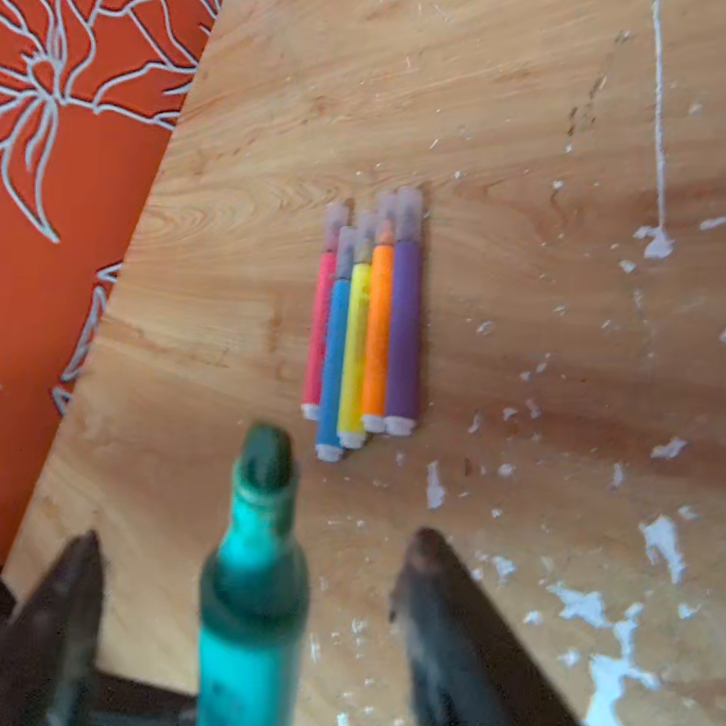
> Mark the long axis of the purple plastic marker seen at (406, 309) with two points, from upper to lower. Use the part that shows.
(410, 188) and (401, 436)
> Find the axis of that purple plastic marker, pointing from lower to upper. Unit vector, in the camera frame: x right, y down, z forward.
[0.09, -0.94, 0.32]
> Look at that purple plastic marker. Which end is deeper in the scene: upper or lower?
Upper.
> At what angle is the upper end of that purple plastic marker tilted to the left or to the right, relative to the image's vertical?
Right by 2°.
